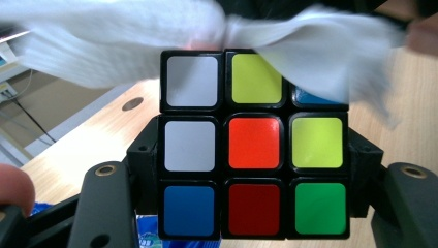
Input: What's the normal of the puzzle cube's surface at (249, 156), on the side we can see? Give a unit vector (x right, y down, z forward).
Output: [-0.05, -0.05, -1.00]
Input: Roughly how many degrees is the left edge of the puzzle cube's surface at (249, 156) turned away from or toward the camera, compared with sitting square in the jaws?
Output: Away by 3°
